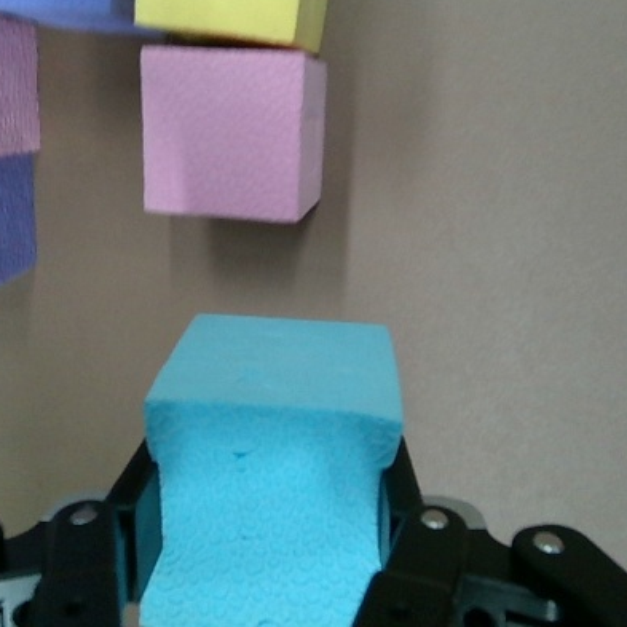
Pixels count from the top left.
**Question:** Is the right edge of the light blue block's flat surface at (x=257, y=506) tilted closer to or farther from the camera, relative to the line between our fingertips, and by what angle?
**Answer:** closer to the camera by 1 deg

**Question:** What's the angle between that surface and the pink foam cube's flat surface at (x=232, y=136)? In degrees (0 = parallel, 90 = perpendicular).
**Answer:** 9 deg

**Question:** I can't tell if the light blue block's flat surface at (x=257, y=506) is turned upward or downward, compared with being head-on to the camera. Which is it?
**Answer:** downward

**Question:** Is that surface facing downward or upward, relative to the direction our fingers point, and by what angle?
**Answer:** downward by 4 deg

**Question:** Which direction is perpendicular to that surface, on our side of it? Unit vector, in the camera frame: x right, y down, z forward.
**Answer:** x=-0.02, y=0.25, z=-0.97

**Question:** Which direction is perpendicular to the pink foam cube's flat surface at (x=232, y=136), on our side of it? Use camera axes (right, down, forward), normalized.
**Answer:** x=-0.15, y=0.32, z=-0.94

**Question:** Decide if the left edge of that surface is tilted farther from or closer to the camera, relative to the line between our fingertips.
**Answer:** farther from the camera

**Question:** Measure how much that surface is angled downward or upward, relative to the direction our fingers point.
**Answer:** downward by 8 deg

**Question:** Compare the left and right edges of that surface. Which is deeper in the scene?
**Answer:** the left edge

